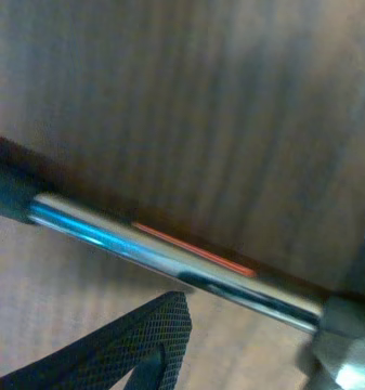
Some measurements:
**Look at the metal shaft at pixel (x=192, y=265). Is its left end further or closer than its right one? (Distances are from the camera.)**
Further

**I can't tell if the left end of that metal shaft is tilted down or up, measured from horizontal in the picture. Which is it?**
Up

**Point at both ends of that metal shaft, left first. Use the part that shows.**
(x=31, y=201) and (x=321, y=316)

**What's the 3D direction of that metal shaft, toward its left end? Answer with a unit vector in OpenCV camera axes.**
x=-0.86, y=-0.38, z=0.35

